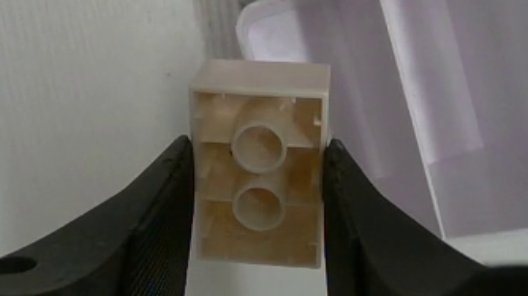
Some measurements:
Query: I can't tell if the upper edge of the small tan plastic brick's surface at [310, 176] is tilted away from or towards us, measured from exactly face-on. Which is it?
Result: Towards
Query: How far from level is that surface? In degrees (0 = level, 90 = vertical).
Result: 11 degrees
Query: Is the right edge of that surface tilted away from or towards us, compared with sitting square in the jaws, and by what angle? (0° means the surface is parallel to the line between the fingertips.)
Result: Towards by 1 degree
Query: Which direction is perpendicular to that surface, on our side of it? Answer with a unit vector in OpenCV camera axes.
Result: x=-0.05, y=0.34, z=-0.94
